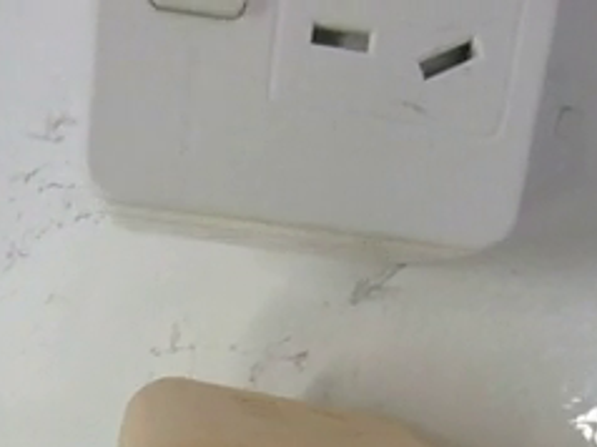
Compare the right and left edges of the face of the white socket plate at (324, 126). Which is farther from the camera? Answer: right
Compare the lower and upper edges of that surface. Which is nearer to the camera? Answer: lower
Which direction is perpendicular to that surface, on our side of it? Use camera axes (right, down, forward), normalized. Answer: (0.14, -0.09, -0.99)
